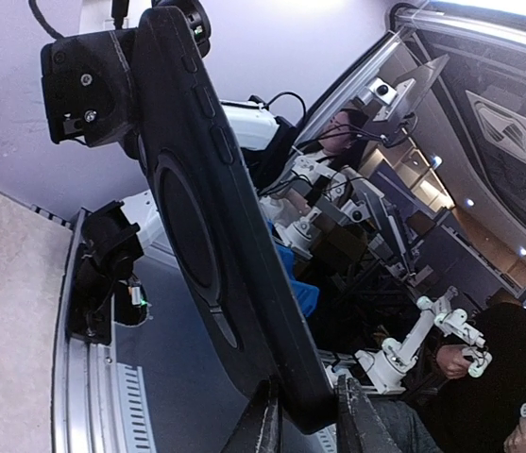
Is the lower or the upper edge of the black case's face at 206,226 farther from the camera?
The lower edge
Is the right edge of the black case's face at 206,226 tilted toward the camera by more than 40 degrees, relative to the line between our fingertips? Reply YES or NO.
YES
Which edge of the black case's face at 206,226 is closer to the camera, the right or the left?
The right edge
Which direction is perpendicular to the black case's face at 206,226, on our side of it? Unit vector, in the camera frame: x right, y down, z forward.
x=-0.82, y=0.28, z=-0.50
